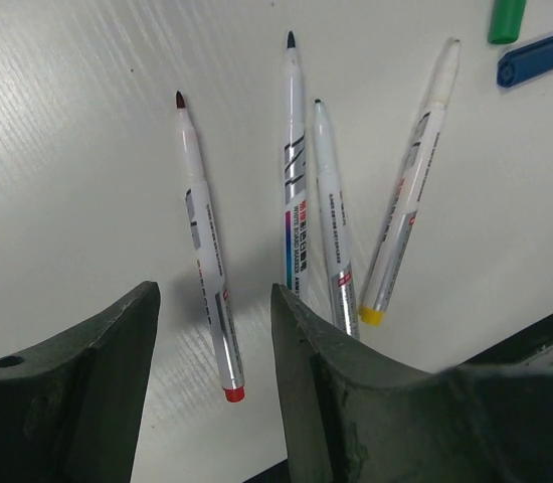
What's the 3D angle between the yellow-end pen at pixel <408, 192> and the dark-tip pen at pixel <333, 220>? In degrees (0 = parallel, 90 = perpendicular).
24°
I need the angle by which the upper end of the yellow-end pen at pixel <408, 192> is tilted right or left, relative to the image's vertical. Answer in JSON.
{"direction": "right", "degrees": 18}
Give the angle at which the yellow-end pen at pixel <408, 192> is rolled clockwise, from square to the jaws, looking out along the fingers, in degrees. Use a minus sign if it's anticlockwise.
20
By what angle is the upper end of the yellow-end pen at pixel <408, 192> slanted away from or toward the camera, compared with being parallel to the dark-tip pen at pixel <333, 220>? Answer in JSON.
{"direction": "away", "degrees": 12}
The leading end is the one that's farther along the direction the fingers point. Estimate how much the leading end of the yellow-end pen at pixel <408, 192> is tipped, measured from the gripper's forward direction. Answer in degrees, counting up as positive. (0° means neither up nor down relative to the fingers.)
48
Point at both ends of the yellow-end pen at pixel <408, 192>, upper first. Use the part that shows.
<457, 39> and <366, 323>
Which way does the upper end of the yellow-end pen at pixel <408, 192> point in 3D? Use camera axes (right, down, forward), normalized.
x=0.27, y=-0.96, z=-0.10
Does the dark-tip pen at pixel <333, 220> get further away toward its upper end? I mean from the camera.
no
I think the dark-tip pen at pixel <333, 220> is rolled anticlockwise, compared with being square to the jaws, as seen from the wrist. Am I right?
yes
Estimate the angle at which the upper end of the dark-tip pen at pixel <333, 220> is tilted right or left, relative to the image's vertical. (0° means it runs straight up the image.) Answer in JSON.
{"direction": "left", "degrees": 7}
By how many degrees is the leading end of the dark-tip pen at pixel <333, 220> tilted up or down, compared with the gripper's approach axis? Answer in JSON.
{"direction": "up", "degrees": 50}
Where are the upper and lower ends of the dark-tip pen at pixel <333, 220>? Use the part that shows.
<318, 99> and <347, 339>
